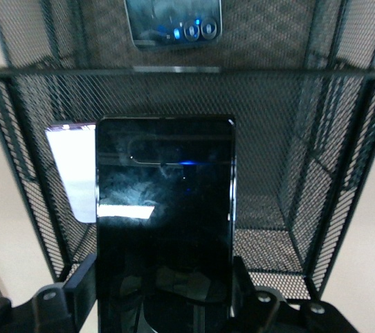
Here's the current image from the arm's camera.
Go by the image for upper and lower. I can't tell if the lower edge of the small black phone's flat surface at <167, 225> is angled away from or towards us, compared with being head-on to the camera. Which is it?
Away.

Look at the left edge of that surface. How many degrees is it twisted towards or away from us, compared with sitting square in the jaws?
Away by 4°.

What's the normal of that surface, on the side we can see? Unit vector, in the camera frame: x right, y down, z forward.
x=-0.04, y=0.09, z=-0.99

